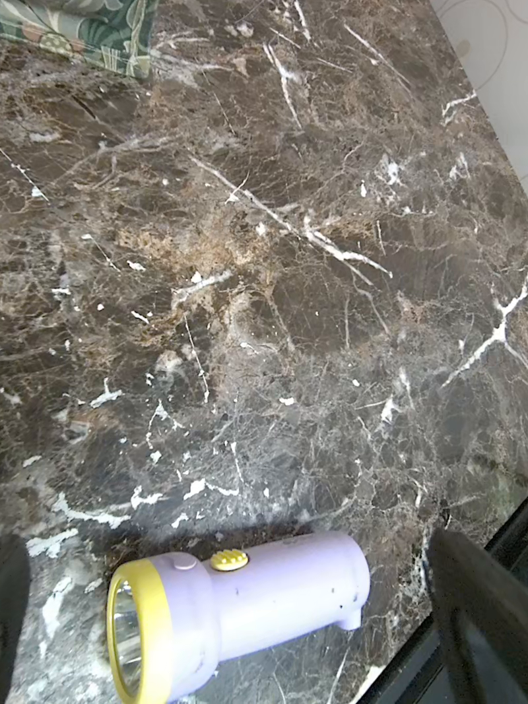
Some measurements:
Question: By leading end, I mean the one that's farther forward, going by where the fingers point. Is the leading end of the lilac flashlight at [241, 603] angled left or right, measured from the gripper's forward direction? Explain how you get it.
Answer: Ends: right [367, 564]; left [108, 644]
Axis, left to right (right, down, forward): (0.78, 0.06, 0.63)
Fingers: (-0.07, -0.53, 0.84)
Result: right

